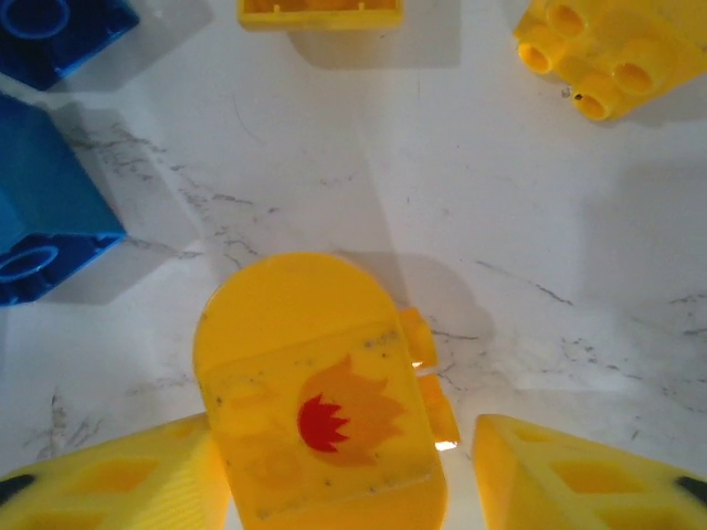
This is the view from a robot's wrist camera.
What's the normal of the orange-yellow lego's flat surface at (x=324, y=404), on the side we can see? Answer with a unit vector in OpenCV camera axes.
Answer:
x=-0.03, y=-0.04, z=-1.00
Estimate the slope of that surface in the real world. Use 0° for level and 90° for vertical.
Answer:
5°
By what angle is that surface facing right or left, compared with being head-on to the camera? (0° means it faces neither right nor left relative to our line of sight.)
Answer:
left by 5°
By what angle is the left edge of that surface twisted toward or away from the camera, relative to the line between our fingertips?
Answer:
away from the camera by 1°
